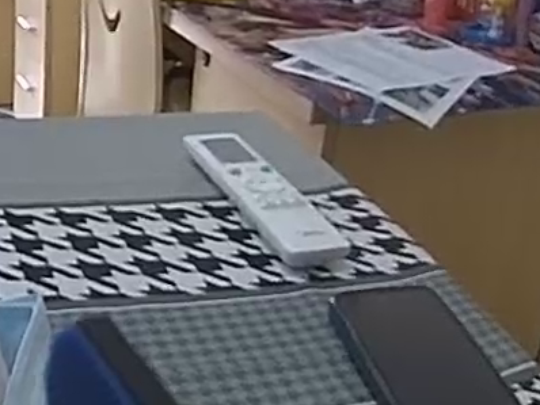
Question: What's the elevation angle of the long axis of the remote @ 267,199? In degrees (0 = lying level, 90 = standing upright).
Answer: 1°

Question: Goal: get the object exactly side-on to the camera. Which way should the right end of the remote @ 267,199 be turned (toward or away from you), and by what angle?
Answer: turn it 51° away from me

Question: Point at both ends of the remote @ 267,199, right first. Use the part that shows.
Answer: 339,272 and 192,128

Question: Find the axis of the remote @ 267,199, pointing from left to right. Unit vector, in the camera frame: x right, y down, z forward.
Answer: [0.48, 0.43, -0.76]

